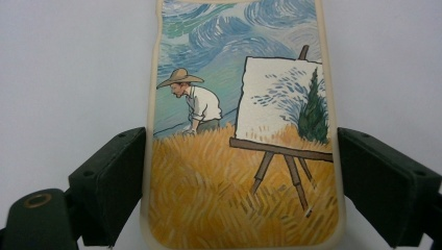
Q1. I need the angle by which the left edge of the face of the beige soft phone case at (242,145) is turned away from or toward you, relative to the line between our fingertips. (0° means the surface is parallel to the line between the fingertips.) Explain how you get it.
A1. Normal (right, down, forward): (-0.04, -0.17, -0.99)
Line between the fingertips: (1.00, 0.01, 0.01)
Result: 3 degrees away

